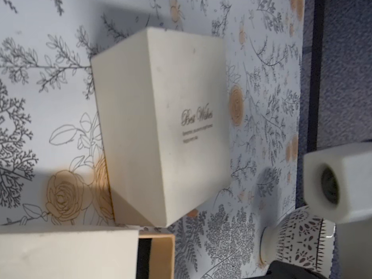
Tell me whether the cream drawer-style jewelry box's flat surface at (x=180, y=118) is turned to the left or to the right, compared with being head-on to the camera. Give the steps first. Normal (right, down, forward): x=0.90, y=-0.11, z=-0.43
Result: To the right.
